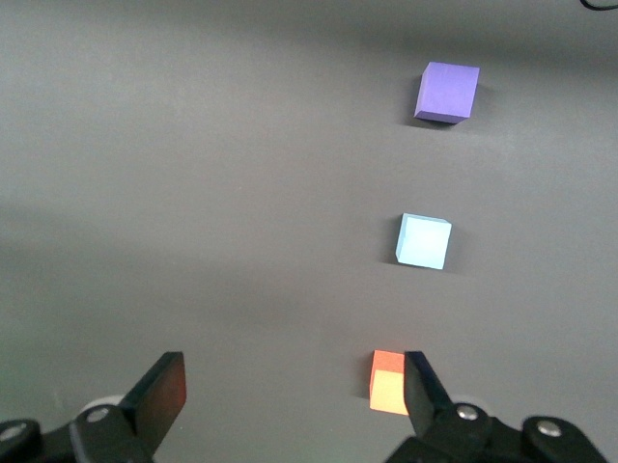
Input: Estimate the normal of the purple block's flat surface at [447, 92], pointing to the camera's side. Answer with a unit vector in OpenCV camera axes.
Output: (-0.21, 0.14, -0.97)
